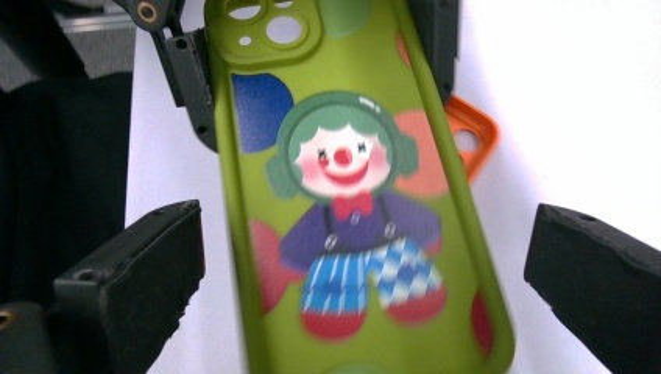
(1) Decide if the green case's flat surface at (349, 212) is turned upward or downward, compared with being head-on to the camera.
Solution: Upward
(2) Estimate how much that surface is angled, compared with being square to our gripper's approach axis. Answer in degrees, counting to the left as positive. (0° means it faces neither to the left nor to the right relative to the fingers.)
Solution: -4
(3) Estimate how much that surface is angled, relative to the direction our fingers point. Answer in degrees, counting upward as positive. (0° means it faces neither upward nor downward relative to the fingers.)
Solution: 36
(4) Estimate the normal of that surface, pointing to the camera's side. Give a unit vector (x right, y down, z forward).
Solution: (0.07, -0.31, -0.95)
